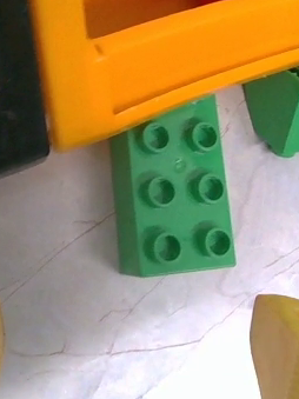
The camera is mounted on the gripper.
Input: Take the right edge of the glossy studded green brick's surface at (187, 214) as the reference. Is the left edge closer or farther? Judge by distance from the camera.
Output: Closer
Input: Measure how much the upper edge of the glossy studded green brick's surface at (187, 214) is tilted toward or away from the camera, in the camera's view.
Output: 4° away
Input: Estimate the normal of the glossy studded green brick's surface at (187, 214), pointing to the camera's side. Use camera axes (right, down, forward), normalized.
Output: x=0.35, y=-0.09, z=-0.93
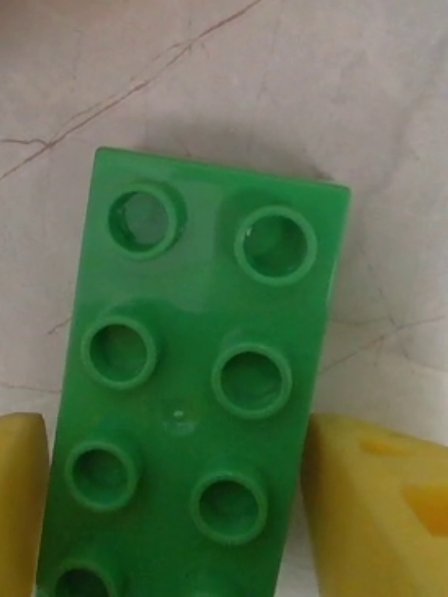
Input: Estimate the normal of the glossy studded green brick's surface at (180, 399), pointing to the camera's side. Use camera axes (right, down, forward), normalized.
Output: x=-0.04, y=0.19, z=-0.98
